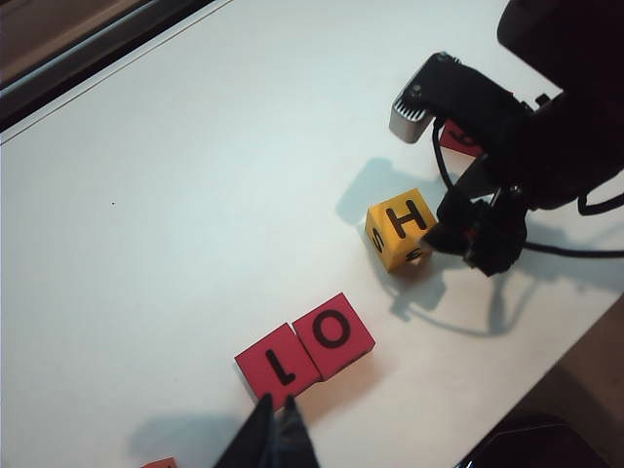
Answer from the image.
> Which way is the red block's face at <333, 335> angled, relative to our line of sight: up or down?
Up
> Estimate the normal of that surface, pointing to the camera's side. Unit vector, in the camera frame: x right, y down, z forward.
[-0.06, -0.41, -0.91]
